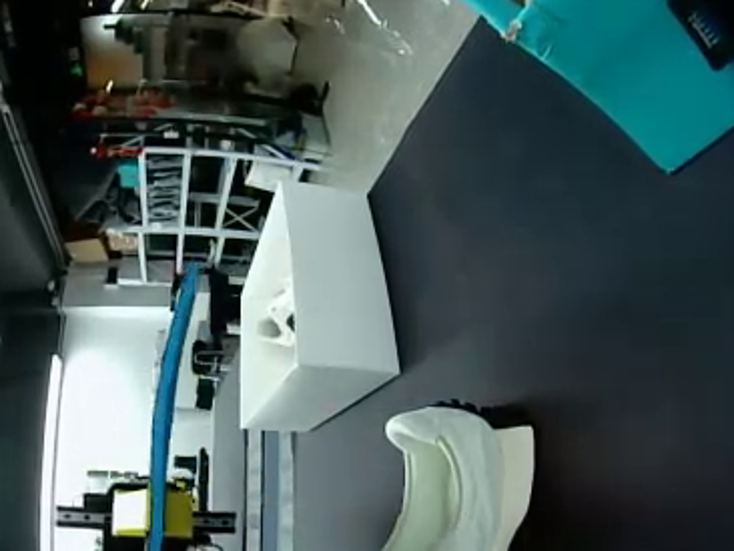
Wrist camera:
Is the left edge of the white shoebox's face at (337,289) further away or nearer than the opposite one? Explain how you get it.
Normal (right, down, forward): [0.48, -0.52, -0.71]
Result: Nearer
